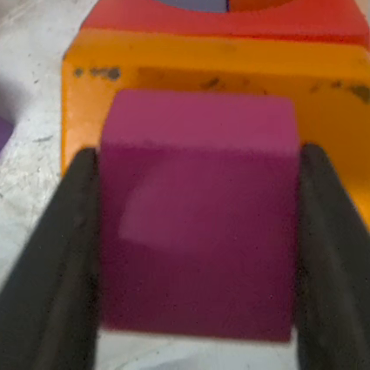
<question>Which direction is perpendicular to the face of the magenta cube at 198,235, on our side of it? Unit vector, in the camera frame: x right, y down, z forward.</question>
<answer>x=-0.05, y=0.45, z=-0.89</answer>
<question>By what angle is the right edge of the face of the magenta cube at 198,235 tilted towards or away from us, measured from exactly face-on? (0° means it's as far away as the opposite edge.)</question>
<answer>2° towards</answer>
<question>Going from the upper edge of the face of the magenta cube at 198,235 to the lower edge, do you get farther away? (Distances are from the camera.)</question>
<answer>yes</answer>
